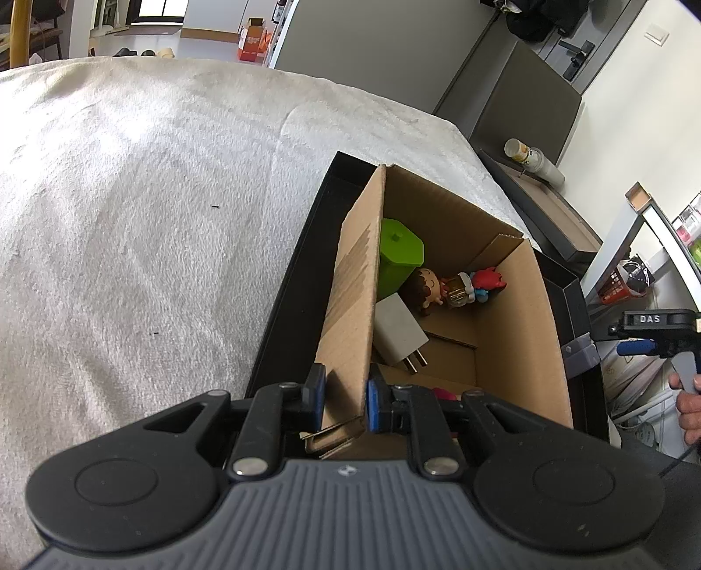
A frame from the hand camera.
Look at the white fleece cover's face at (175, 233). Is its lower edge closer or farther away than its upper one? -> closer
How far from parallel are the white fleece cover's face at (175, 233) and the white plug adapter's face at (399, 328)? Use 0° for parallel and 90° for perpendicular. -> 12 degrees
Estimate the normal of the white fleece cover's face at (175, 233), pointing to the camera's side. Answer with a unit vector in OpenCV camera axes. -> x=0.38, y=-0.59, z=-0.71
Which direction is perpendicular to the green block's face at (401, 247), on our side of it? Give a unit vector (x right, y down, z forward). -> x=0.37, y=-0.56, z=-0.75
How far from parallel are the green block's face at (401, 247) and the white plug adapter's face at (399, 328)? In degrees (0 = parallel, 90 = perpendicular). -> 9 degrees
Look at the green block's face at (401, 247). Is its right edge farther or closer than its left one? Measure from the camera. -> farther
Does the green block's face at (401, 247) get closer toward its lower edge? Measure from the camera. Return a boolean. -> true
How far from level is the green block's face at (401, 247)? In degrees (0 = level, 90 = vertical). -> 3 degrees
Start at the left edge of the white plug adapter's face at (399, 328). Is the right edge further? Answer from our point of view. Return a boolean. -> true
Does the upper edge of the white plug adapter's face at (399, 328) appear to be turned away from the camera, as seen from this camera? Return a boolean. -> true
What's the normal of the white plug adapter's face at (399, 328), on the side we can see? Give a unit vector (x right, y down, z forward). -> x=0.32, y=-0.43, z=-0.84
